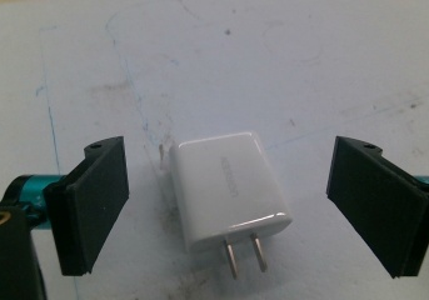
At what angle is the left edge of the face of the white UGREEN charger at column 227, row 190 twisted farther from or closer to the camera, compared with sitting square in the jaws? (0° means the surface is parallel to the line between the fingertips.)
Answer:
closer by 3 degrees
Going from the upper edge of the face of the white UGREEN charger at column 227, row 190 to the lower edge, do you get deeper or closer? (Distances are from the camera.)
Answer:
closer
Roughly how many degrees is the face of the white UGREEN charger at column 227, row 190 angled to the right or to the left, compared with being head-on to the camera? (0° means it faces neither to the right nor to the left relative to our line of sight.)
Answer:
right by 8 degrees
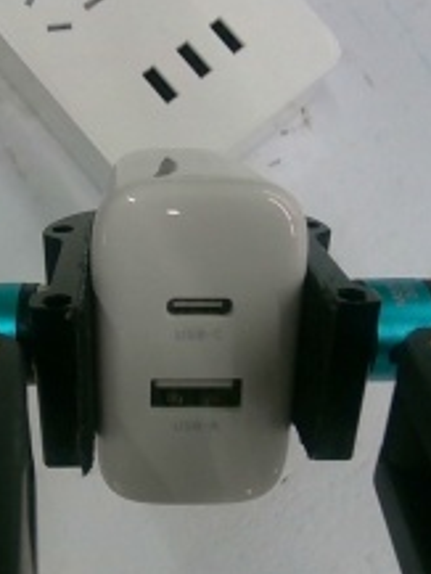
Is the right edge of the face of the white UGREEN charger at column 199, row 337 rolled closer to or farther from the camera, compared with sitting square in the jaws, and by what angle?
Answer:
closer by 2 degrees
